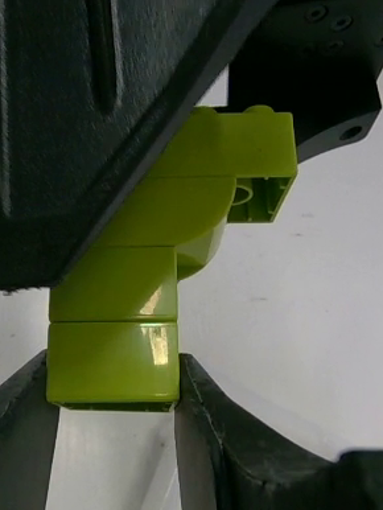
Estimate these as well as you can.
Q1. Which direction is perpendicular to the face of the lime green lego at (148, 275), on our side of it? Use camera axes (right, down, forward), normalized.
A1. x=0.11, y=-0.30, z=-0.95

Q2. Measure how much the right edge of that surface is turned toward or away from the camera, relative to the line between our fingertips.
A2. 1° away from the camera

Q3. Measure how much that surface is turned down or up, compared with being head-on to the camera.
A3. 15° up

